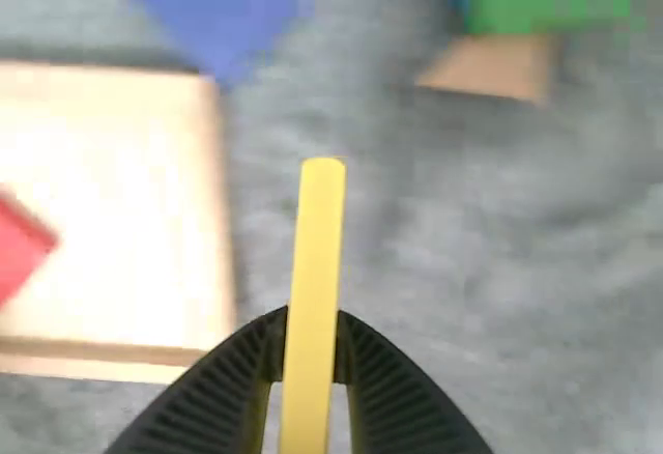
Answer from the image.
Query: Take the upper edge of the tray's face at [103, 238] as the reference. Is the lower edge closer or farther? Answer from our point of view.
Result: farther
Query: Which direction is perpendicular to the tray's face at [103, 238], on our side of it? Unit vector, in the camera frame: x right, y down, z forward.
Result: [-0.05, 0.40, -0.91]
